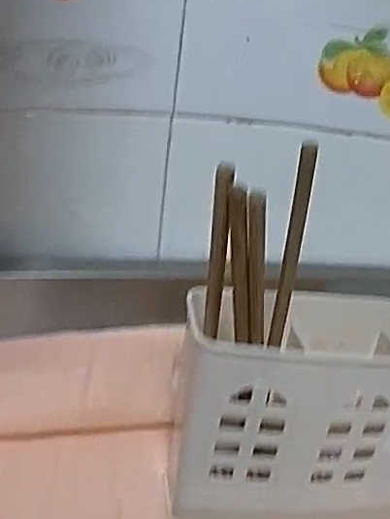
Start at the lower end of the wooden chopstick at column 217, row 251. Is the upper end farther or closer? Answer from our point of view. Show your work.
Ends: upper column 225, row 163; lower column 210, row 339
Axis, lower to upper (right, down, forward): x=0.04, y=-0.72, z=-0.69
Result: Closer.
